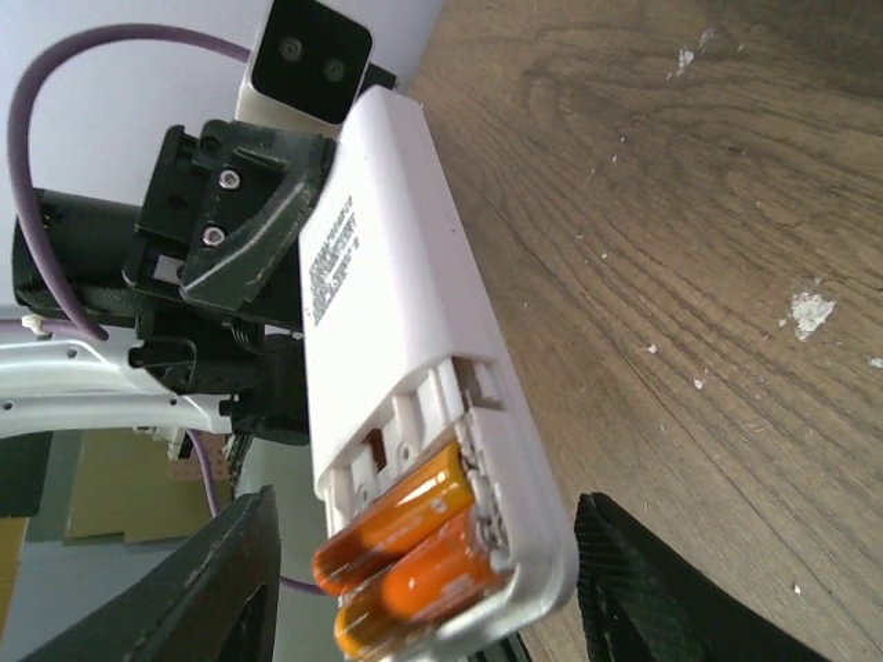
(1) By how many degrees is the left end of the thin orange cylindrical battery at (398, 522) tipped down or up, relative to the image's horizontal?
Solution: 38 degrees down.
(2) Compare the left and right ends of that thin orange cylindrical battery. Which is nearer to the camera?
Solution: The right end.
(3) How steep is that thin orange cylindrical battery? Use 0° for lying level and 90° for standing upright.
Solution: 9 degrees.
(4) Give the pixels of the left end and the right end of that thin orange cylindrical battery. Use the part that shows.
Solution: (318, 585) and (472, 464)
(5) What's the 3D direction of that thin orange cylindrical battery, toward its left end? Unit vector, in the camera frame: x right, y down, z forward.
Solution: x=-0.61, y=0.63, z=0.49
